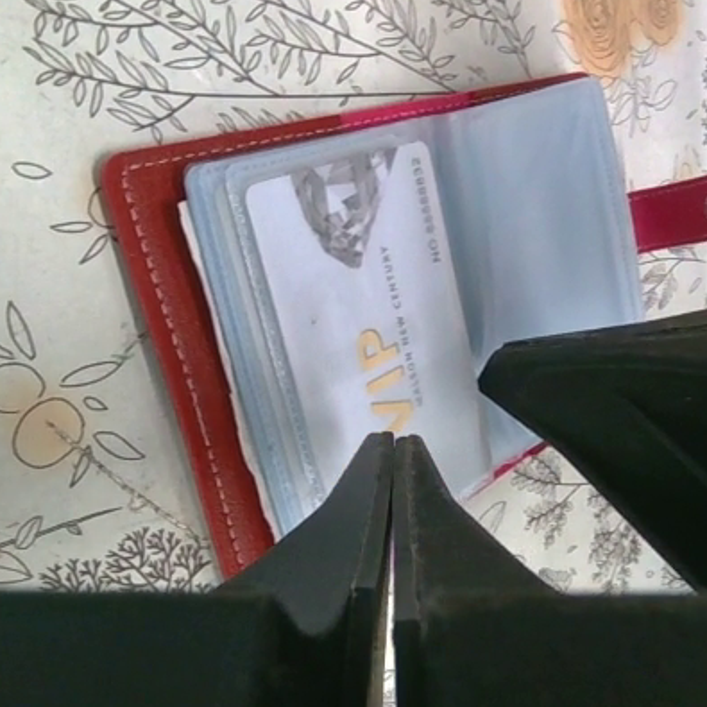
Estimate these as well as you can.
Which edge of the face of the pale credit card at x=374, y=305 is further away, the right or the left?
The right edge.
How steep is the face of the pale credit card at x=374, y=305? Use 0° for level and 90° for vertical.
1 degree.
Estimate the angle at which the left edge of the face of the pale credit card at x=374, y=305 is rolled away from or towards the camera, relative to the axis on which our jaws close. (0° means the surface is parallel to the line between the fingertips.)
Towards the camera by 45 degrees.
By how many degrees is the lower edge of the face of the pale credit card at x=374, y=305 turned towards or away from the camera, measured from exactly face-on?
0 degrees.
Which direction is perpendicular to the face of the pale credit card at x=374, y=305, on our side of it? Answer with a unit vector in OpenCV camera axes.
(0.66, 0.04, -0.75)
